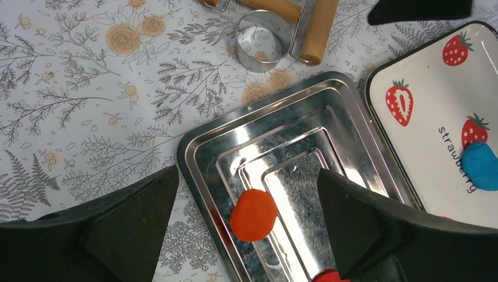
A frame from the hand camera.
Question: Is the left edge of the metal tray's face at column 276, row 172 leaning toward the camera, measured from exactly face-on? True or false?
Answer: true

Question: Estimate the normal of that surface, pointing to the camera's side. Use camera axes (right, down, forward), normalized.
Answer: [0.17, -0.11, -0.98]

